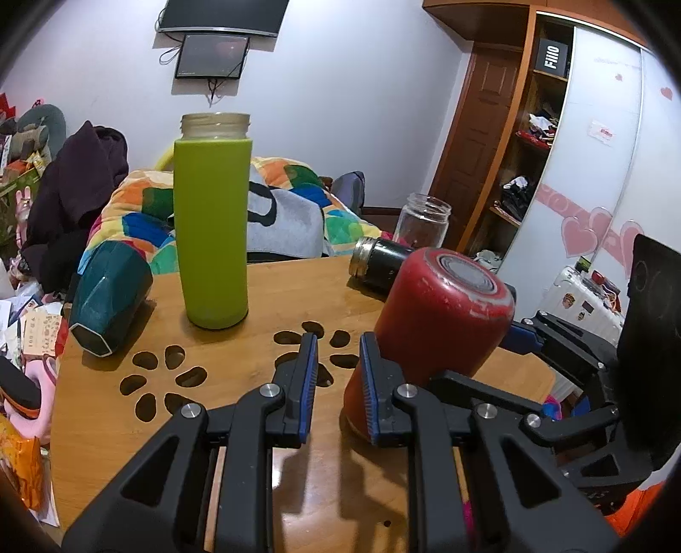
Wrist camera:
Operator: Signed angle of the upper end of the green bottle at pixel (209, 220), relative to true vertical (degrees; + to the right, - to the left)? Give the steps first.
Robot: Ends: upper (214, 112); lower (219, 329)
Axis, lower to upper (right, down, forward): x=0.17, y=-0.85, z=-0.50
Up: x=0.19, y=-0.84, z=-0.52
Result: -1
